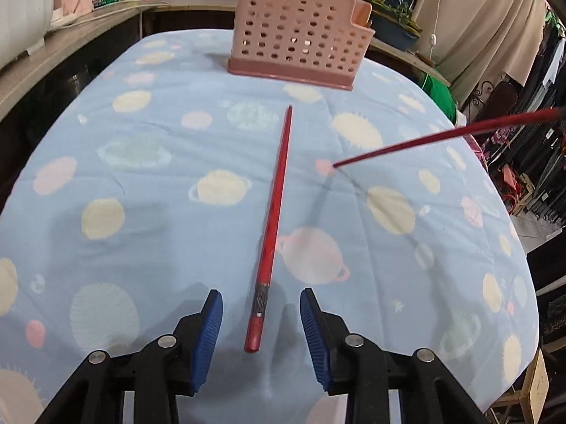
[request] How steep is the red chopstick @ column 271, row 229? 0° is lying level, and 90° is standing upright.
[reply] 1 degree
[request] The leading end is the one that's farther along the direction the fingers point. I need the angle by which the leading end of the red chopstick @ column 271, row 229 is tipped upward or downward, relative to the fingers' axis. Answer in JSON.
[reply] {"direction": "up", "degrees": 43}
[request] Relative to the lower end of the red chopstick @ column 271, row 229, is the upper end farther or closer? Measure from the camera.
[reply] Farther
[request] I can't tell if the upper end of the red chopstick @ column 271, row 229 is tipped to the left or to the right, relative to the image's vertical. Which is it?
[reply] Right
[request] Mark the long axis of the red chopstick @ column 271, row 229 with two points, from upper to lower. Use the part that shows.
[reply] column 289, row 105 and column 251, row 353
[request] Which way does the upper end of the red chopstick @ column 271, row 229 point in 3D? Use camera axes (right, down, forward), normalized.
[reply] (0.10, -0.80, 0.60)
